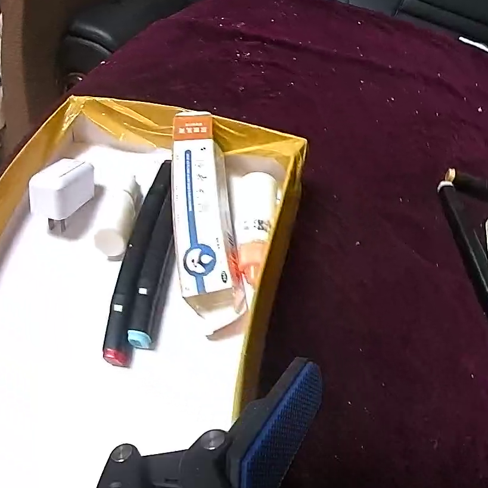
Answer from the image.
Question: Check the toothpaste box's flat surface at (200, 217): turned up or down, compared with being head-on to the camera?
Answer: up

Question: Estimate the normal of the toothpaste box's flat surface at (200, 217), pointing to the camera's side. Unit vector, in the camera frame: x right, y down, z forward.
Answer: [0.04, -0.46, -0.89]

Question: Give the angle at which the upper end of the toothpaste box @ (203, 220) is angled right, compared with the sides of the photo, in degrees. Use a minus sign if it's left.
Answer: -9

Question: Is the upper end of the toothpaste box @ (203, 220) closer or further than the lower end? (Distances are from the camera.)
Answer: further

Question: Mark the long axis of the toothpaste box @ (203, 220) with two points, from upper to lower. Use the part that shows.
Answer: (194, 110) and (227, 329)

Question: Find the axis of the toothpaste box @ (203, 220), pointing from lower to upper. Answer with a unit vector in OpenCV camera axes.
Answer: [-0.22, -0.88, 0.42]

